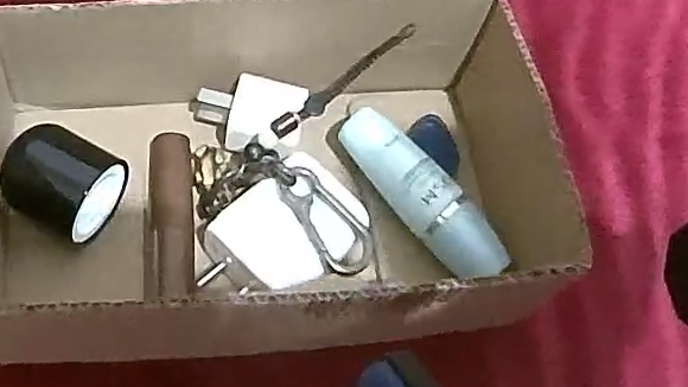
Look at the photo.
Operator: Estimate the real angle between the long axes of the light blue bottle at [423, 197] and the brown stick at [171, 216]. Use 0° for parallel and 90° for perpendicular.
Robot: 36 degrees
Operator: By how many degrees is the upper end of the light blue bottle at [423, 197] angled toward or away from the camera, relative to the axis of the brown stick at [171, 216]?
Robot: Toward by 16 degrees
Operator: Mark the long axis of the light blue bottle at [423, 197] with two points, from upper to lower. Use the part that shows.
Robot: [348, 116] and [495, 280]
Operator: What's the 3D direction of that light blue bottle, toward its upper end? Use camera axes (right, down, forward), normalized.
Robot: x=-0.66, y=-0.72, z=0.19
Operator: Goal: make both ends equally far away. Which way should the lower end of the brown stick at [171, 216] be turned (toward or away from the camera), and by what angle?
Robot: Turn it away from the camera by 24 degrees
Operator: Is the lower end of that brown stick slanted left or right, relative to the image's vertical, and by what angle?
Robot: Right by 1 degree
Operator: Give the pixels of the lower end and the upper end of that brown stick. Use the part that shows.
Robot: [172, 299] and [169, 133]
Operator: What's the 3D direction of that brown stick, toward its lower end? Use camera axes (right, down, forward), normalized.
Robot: x=0.12, y=0.90, z=-0.41
